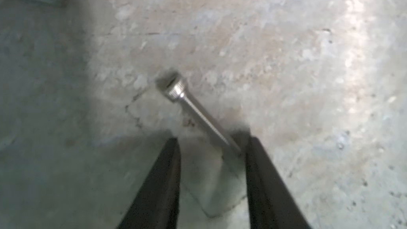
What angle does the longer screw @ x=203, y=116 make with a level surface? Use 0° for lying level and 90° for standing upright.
0°

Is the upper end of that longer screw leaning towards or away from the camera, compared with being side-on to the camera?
towards the camera

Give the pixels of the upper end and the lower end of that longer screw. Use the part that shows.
x=168, y=81 and x=240, y=155

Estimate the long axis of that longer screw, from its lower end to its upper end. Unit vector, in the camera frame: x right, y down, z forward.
(-0.69, -0.62, -0.37)

